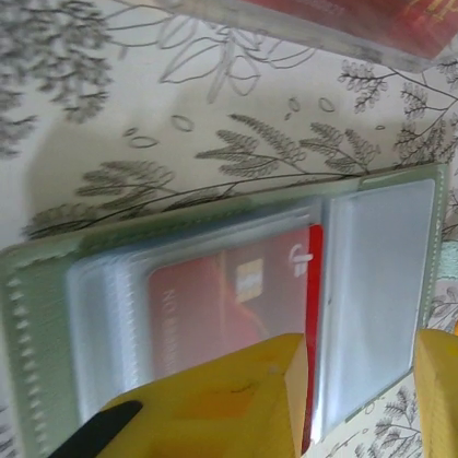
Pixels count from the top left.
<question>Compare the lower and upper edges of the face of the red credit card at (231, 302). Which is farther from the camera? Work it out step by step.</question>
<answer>Normal (right, down, forward): (0.56, 0.27, -0.78)
Result: lower</answer>
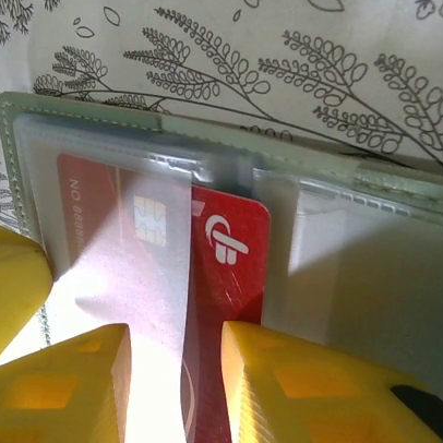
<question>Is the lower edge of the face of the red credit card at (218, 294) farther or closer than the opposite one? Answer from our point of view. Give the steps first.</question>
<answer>Normal (right, down, forward): (-0.54, 0.38, -0.75)
Result: farther</answer>
